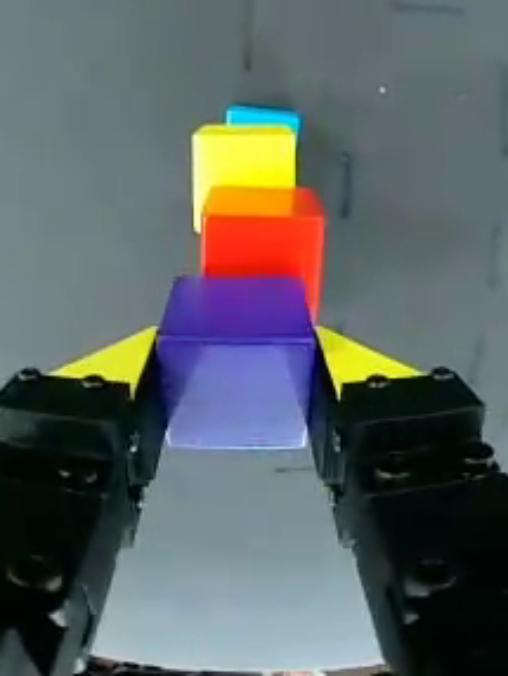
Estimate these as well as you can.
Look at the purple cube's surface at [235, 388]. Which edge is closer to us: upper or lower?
the upper edge
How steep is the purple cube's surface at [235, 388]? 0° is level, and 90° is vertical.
2 degrees
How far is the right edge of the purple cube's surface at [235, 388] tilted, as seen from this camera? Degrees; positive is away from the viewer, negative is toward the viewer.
-4
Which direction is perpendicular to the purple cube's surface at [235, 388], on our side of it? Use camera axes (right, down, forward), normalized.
[-0.03, 0.52, -0.85]
